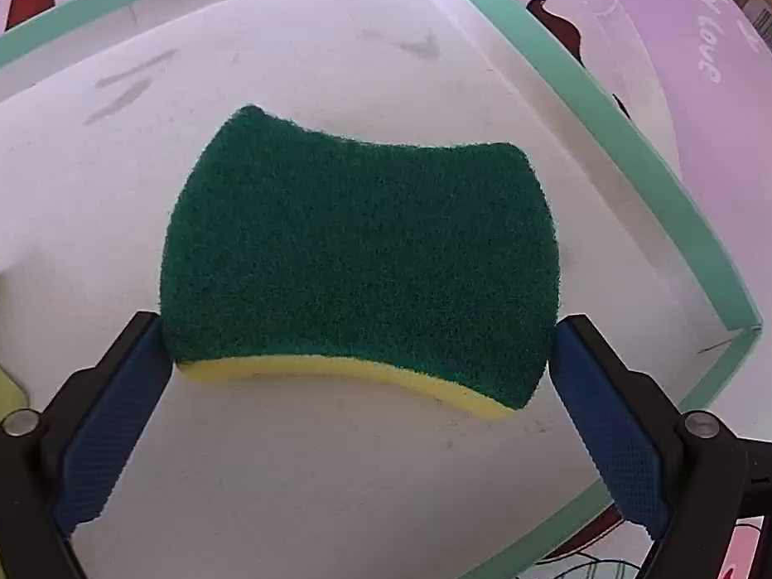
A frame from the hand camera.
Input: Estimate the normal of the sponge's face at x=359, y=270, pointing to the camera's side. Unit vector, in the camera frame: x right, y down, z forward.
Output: [0.08, -0.36, -0.93]
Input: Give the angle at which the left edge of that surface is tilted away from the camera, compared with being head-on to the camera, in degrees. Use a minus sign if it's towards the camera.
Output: -2
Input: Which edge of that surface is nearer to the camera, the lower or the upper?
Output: Lower
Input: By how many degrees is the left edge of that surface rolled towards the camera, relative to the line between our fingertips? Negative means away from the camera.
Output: 2
